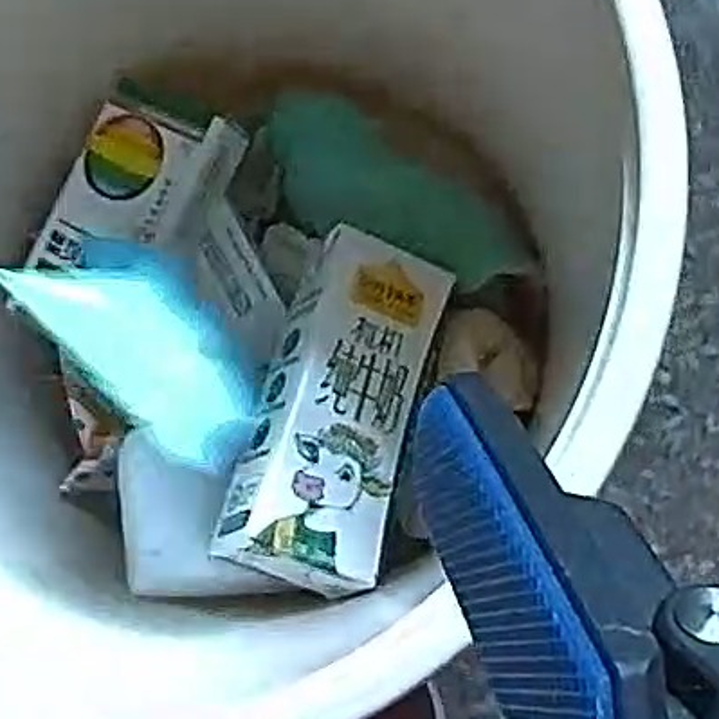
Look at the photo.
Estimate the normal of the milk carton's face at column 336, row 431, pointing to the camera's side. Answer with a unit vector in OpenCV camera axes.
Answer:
(0.38, -0.35, -0.86)
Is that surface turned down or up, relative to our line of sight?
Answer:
up
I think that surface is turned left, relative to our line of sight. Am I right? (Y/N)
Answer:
N
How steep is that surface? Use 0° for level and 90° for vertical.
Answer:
35 degrees
